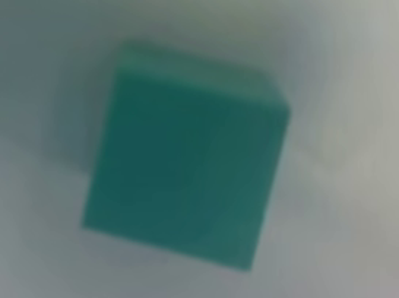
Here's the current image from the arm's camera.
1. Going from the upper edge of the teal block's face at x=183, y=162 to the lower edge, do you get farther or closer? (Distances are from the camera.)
Farther.
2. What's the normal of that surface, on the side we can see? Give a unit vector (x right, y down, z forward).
(0.01, 0.31, -0.95)
